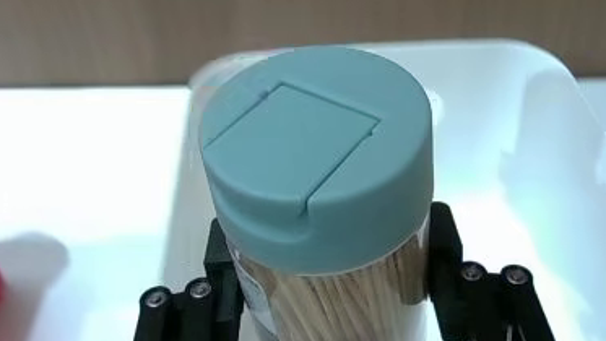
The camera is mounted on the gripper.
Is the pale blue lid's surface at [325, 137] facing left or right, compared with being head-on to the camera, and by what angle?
left by 8 deg
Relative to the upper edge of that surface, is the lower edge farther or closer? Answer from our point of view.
closer
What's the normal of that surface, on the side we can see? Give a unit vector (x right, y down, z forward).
x=-0.12, y=-0.68, z=-0.72
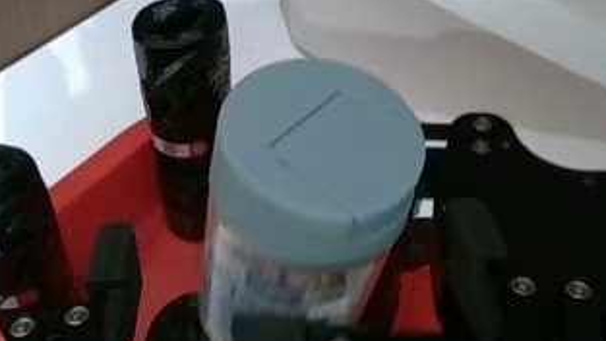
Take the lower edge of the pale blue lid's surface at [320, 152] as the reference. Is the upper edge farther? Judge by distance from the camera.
yep
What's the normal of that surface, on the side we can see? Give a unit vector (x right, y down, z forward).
x=0.10, y=-0.60, z=-0.80
